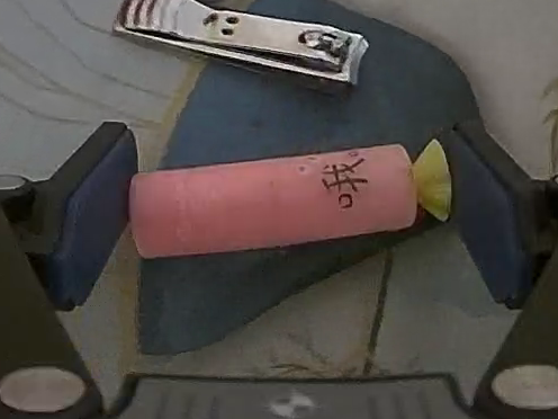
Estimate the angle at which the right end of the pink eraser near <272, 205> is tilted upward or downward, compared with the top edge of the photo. 6 degrees up
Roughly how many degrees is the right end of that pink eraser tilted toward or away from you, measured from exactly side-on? 2 degrees away
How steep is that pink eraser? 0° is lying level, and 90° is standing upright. 1 degree
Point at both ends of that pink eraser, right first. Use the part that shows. <416, 186> and <128, 219>
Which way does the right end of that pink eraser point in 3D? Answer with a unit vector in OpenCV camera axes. [0.99, -0.12, 0.05]
